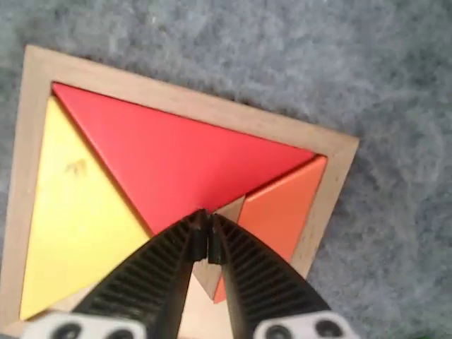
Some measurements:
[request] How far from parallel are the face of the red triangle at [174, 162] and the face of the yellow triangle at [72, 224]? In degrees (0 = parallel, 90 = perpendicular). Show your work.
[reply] Normal (right, down, forward): [0.03, 0.26, -0.97]
Other normal: [-0.03, 0.27, -0.96]
Result: 4°
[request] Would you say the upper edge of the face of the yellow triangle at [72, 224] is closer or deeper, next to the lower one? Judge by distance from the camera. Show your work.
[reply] Normal (right, down, forward): [-0.03, 0.27, -0.96]
Result: closer
